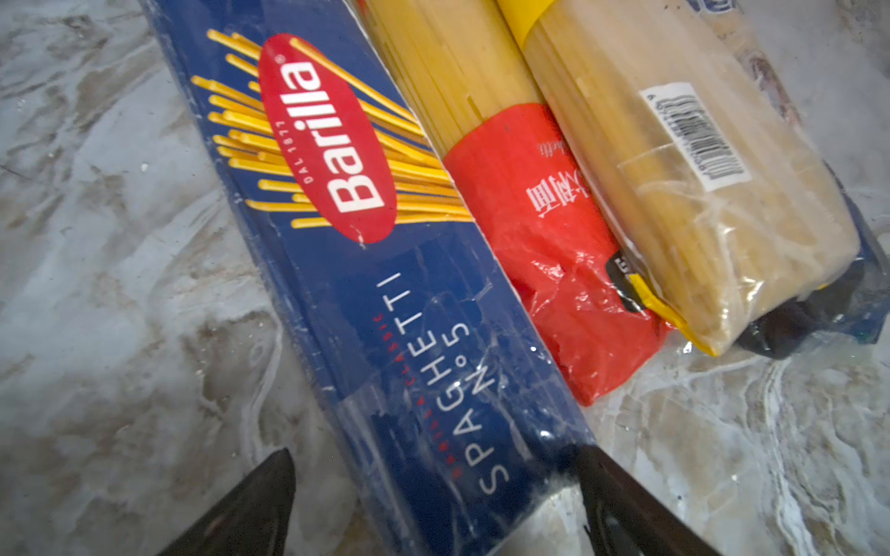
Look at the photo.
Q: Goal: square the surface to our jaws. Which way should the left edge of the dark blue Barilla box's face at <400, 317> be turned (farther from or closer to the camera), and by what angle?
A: turn it 5° farther from the camera
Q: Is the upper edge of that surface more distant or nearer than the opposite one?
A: more distant
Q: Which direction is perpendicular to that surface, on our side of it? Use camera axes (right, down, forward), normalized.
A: (0.12, -0.30, -0.94)
